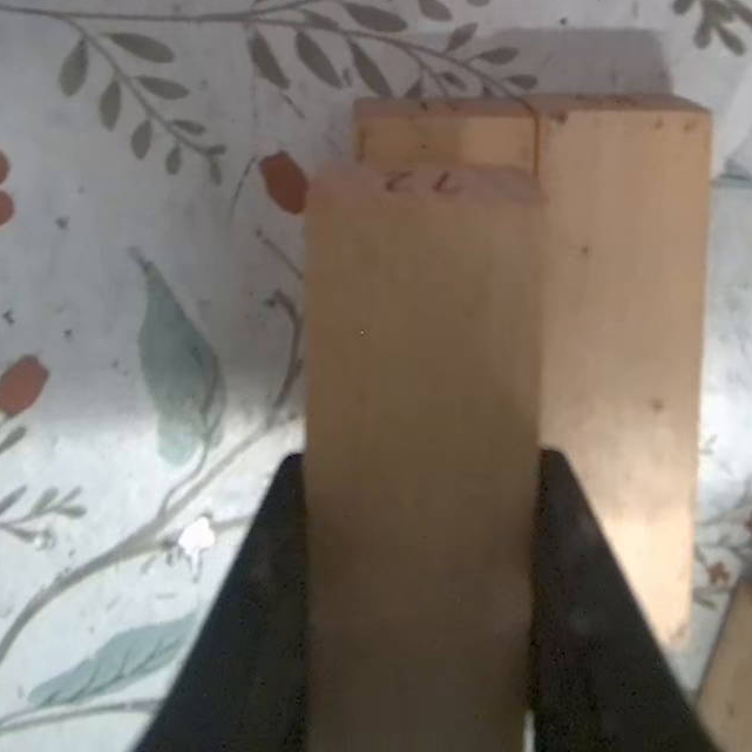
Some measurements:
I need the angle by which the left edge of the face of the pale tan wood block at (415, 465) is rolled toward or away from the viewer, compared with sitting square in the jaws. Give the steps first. Normal (right, down, forward): (-0.02, 0.43, -0.90)
Line between the fingertips: (1.00, 0.00, -0.04)
Result: 1° toward the viewer.
